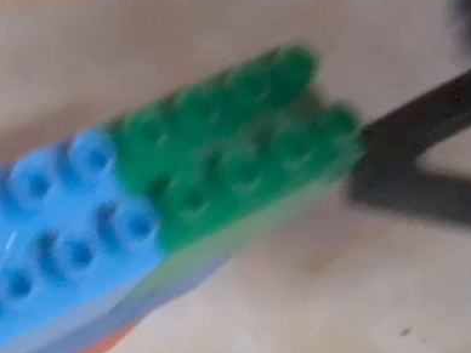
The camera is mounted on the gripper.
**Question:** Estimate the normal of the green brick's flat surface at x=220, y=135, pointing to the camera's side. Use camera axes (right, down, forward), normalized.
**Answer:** (0.60, -0.52, -0.61)

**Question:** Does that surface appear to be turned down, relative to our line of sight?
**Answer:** no

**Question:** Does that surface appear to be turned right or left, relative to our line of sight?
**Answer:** right

